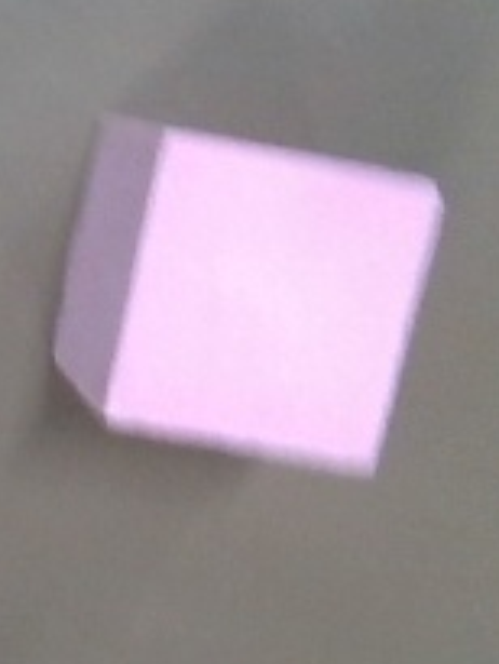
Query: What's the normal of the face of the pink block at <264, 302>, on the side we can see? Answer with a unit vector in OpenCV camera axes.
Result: (0.32, 0.23, -0.92)
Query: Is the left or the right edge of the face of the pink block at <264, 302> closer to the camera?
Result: the left edge
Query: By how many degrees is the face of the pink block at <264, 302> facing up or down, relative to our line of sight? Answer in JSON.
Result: {"direction": "down", "degrees": 13}
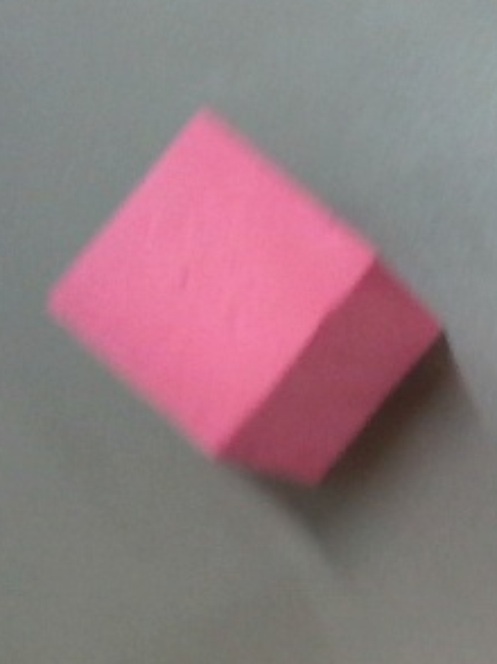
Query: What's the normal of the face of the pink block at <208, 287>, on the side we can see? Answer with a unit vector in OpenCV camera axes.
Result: (-0.45, -0.23, -0.86)
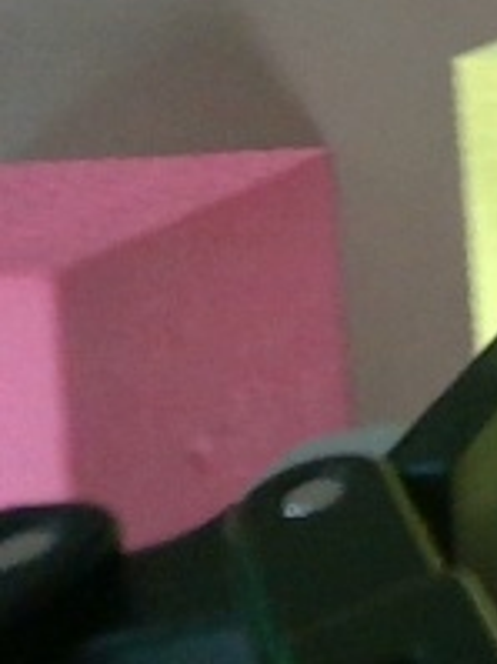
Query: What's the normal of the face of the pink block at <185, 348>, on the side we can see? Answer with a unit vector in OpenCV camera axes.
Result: (0.84, 0.00, -0.55)
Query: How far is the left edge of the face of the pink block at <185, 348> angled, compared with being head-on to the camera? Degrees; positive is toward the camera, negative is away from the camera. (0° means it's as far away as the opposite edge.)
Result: 55
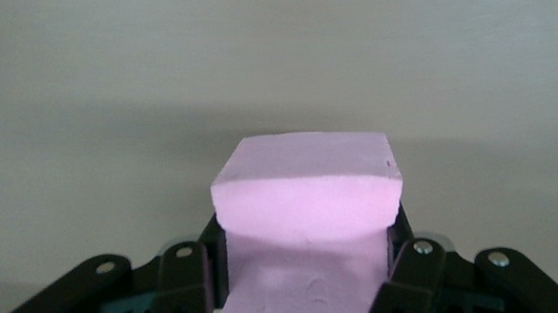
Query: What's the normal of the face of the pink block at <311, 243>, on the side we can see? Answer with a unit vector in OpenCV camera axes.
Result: (-0.16, 0.27, -0.95)
